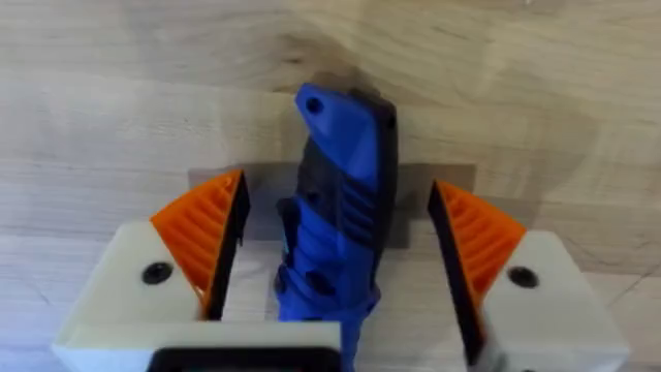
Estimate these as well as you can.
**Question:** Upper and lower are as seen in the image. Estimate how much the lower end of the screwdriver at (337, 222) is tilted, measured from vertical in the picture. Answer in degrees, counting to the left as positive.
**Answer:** 8

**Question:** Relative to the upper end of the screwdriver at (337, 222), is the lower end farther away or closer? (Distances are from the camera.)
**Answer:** farther away

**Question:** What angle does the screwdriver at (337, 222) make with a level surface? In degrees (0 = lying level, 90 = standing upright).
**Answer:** 4°

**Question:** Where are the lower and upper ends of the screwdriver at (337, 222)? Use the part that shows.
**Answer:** (317, 368) and (355, 88)

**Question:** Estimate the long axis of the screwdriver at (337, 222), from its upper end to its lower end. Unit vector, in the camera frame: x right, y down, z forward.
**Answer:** x=-0.12, y=0.94, z=0.31

